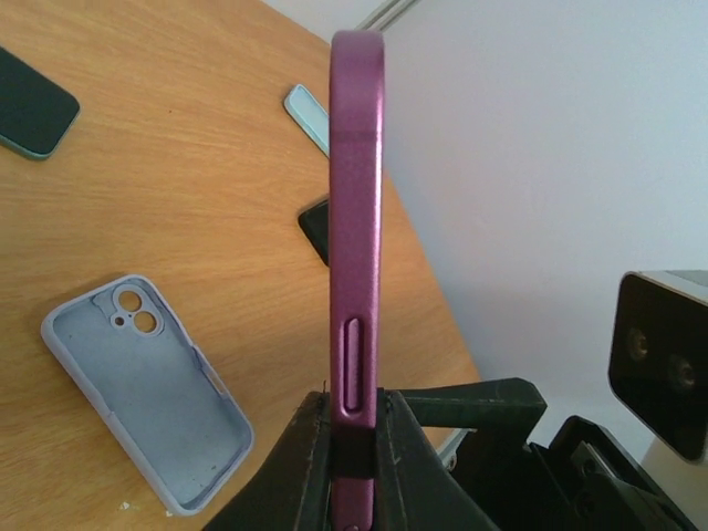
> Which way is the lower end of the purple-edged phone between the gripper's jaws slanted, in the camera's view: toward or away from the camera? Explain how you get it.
Ends: lower (351, 530); upper (358, 31)
Axis, upper to lower (right, down, forward): x=-0.01, y=0.97, z=0.24
Result: away
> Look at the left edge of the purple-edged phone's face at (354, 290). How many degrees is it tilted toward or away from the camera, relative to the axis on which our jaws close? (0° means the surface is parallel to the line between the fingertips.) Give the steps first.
Normal (right, down, forward): x=-0.03, y=0.25, z=-0.97
Line between the fingertips: x=1.00, y=0.01, z=-0.01
Result: away by 1 deg
